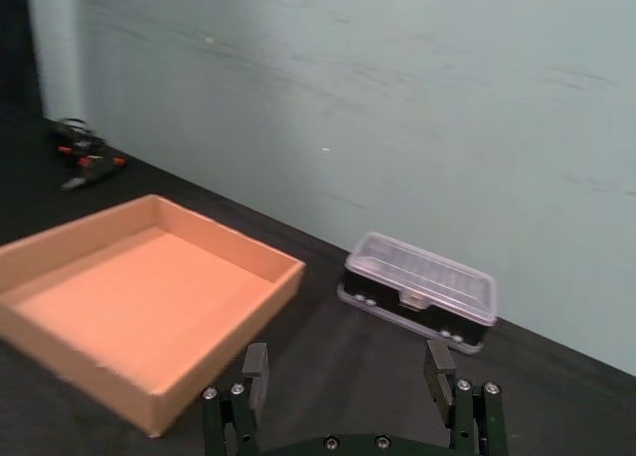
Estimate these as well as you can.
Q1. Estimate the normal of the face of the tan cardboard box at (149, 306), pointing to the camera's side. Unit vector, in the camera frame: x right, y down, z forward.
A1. (0.23, -0.86, -0.46)

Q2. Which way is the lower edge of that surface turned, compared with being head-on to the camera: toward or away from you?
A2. Toward

